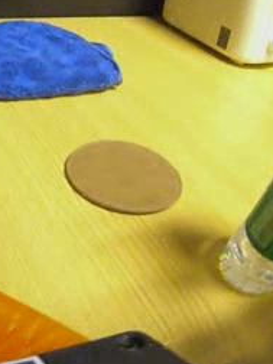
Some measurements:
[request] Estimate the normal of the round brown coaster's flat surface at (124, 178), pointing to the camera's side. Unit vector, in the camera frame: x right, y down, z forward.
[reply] (0.34, -0.75, -0.57)
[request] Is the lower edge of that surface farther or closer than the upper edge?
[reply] closer
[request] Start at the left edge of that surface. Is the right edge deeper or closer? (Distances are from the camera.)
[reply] deeper
